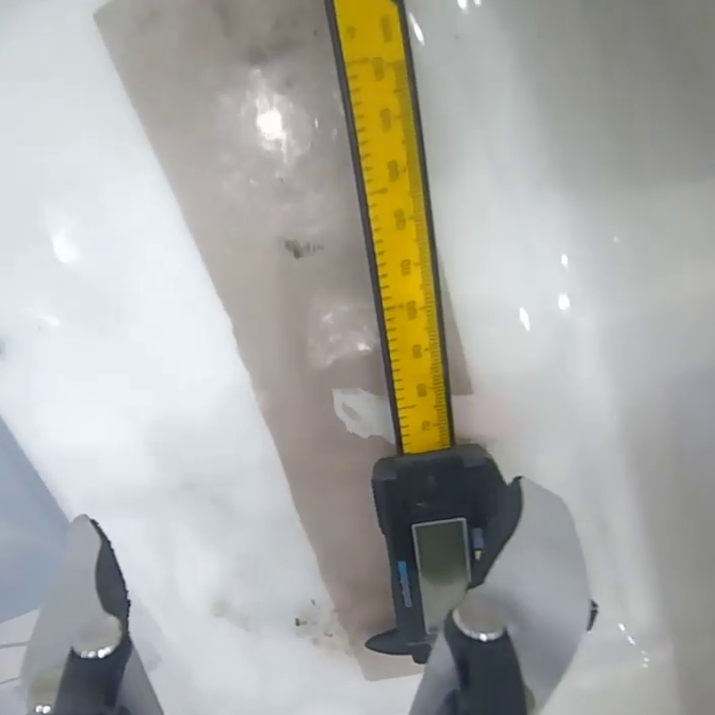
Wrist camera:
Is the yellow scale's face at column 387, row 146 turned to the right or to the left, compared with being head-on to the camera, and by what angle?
To the right by 5 degrees
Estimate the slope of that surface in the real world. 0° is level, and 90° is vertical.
6 degrees
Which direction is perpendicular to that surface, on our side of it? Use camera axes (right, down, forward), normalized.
[0.04, 0.09, -1.00]
